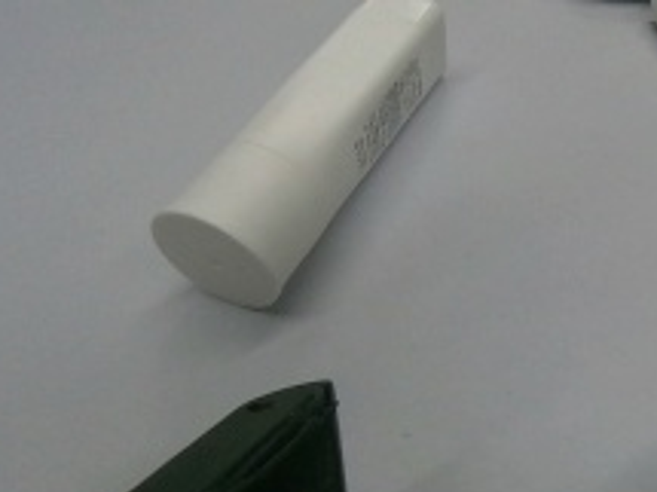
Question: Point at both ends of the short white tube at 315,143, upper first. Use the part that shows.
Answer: 434,2 and 197,283

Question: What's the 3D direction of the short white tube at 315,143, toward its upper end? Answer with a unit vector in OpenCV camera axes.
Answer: x=0.48, y=-0.69, z=0.55

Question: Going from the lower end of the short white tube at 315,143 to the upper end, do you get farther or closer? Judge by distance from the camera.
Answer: Farther.

